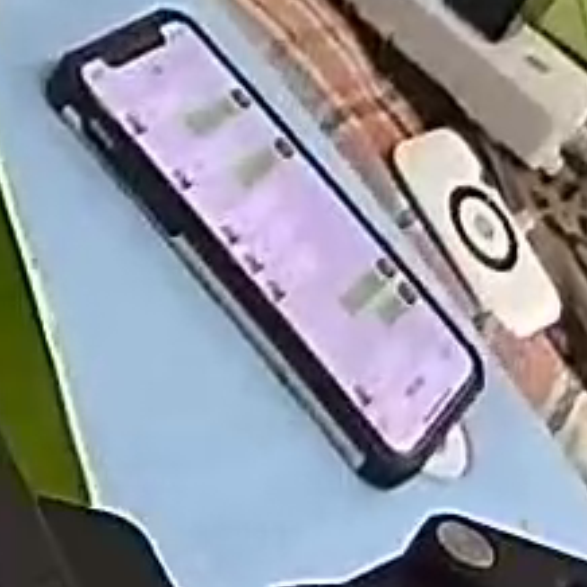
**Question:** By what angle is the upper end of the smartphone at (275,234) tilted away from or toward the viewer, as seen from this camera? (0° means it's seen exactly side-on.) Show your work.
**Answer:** Ends: upper (94,28); lower (449,442)
Axis, lower to upper (right, down, forward): x=-0.66, y=-0.75, z=-0.01
Result: Away by 2°.

